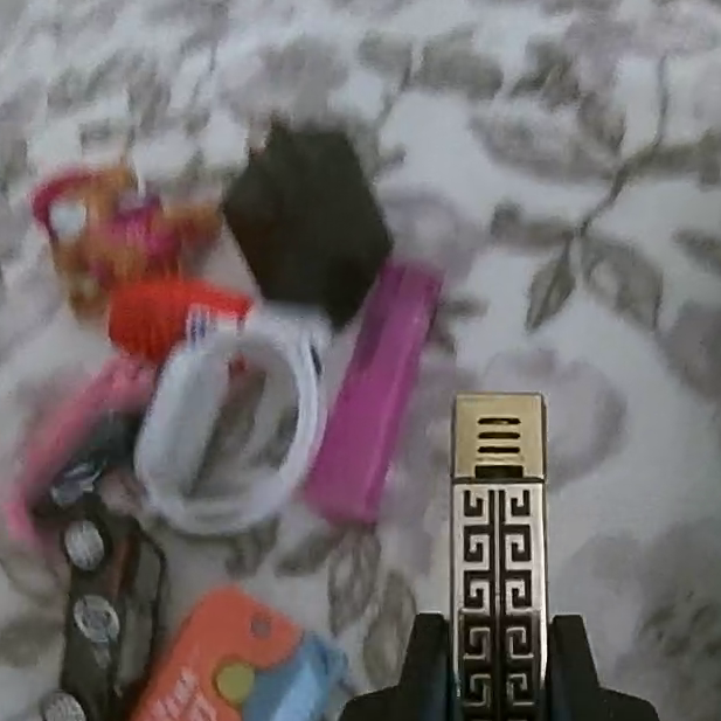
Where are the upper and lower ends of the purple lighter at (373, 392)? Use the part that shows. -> (417, 262) and (332, 523)
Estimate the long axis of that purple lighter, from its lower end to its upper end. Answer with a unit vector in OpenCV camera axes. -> (0.29, -0.85, 0.45)
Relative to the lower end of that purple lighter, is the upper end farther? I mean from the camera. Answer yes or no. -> Yes
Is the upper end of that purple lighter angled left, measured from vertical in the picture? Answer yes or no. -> No
